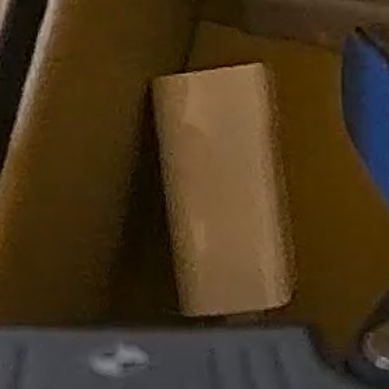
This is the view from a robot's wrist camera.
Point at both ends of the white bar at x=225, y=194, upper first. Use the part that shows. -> x=215, y=67 and x=235, y=320
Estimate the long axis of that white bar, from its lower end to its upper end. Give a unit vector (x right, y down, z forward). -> [-0.08, -0.99, -0.09]
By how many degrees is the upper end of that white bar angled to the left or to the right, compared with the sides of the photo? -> Left by 4 deg.
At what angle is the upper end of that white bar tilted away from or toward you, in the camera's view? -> Toward by 5 deg.
